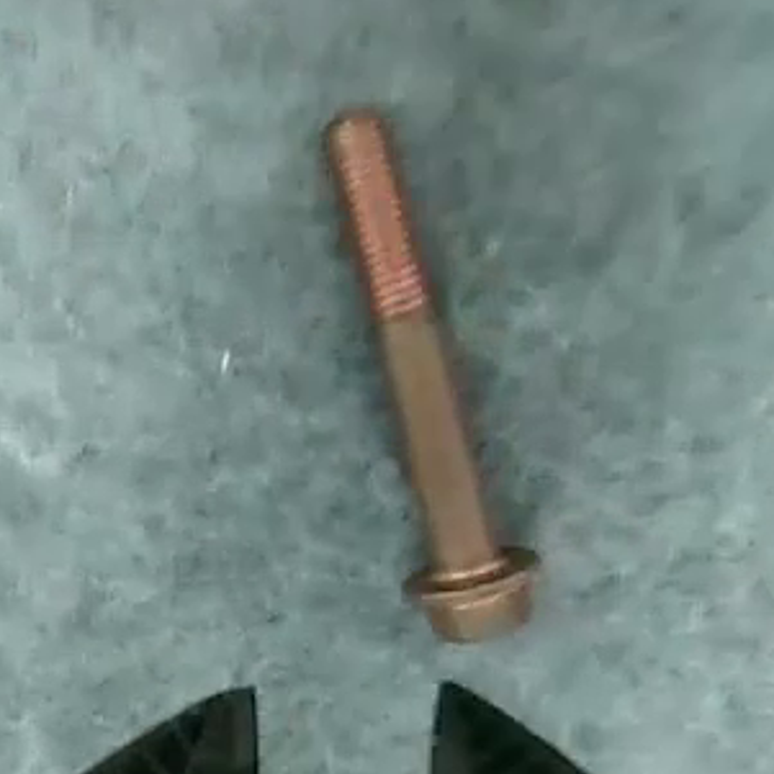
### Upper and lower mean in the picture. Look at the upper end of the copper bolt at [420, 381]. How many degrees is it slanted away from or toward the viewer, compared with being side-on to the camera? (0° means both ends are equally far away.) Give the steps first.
Ends: upper [349, 109]; lower [488, 638]
Axis, lower to upper (right, down, forward): x=-0.26, y=-0.96, z=-0.06
Result: 4° toward the viewer.

